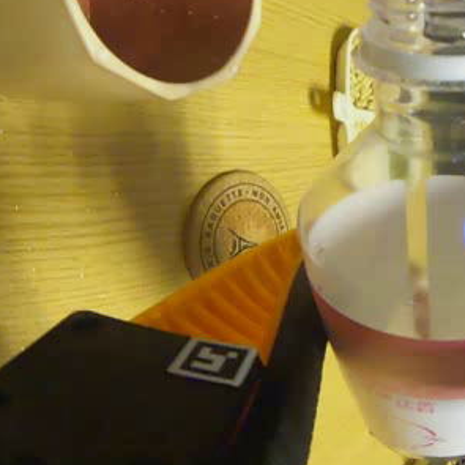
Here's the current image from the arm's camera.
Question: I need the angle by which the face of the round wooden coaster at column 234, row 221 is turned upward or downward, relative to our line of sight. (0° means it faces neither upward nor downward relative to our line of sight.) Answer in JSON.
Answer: {"direction": "down", "degrees": 1}

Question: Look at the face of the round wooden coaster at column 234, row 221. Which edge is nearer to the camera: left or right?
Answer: Left

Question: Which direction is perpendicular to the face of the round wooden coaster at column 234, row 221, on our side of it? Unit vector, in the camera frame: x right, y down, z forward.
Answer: x=0.74, y=0.02, z=-0.68

